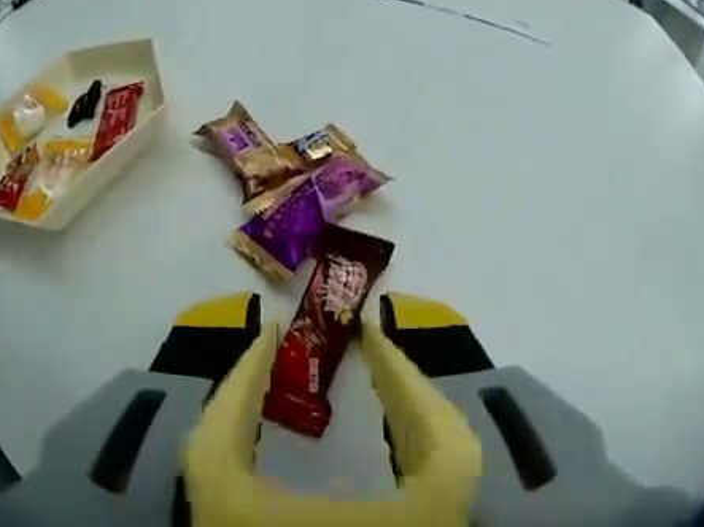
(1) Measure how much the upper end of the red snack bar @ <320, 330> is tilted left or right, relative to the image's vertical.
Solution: Right by 22 deg.
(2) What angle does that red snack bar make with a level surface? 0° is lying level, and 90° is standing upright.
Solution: 1 deg.
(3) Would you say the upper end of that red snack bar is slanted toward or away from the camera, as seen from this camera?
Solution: Away.
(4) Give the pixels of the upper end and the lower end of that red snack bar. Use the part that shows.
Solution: <358, 232> and <279, 425>
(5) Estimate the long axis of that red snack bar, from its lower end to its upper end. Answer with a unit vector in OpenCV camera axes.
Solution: x=0.31, y=-0.87, z=0.39
